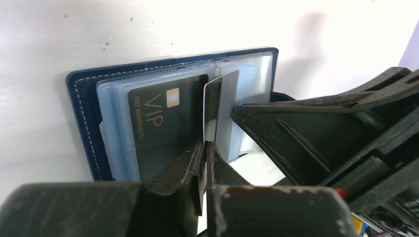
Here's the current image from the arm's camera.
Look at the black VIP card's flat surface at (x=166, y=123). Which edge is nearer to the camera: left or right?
Left

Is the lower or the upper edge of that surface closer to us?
Upper

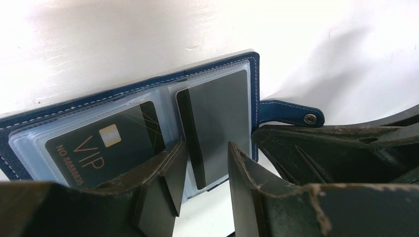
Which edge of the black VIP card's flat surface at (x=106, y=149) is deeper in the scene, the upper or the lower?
Lower

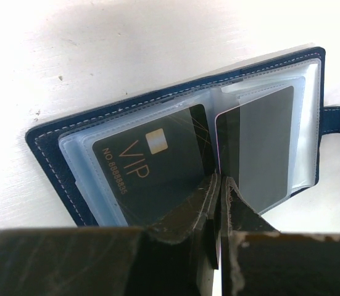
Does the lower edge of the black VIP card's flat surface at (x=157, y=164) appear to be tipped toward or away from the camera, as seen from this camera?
Away

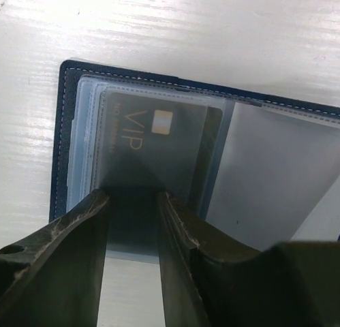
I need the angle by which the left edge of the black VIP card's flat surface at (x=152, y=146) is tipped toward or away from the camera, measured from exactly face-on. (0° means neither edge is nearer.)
Toward by 2°

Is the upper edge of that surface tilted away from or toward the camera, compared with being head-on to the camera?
Toward

